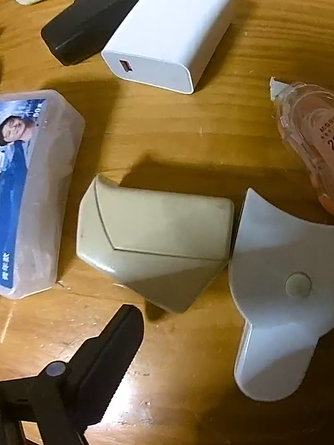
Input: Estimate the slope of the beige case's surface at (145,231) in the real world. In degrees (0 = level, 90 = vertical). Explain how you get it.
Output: Normal (right, down, forward): x=-0.14, y=-0.04, z=-0.99
Up: x=-0.20, y=-0.06, z=-0.98
Result: 4 degrees
